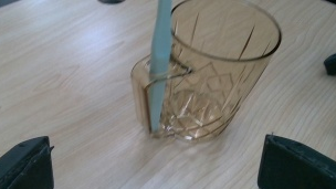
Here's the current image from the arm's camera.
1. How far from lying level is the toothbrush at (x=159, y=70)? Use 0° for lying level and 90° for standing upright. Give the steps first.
Ends: upper (x=168, y=0); lower (x=152, y=132)
Axis, lower to upper (right, down, forward): x=0.12, y=-0.79, z=-0.60
Up: x=0.13, y=-0.68, z=-0.72
Result: 81 deg.
